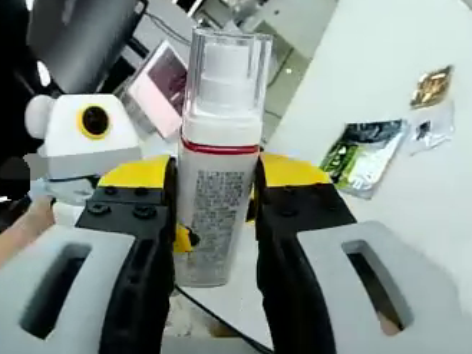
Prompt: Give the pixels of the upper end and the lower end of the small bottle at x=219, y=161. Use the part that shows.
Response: x=229, y=31 and x=207, y=288

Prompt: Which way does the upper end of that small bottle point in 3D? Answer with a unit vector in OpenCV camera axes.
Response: x=0.08, y=-0.85, z=-0.52

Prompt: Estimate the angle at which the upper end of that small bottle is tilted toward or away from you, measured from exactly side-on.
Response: 35 degrees toward

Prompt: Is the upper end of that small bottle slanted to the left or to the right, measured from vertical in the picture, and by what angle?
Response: 5 degrees right

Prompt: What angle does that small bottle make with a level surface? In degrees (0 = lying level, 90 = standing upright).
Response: 38 degrees

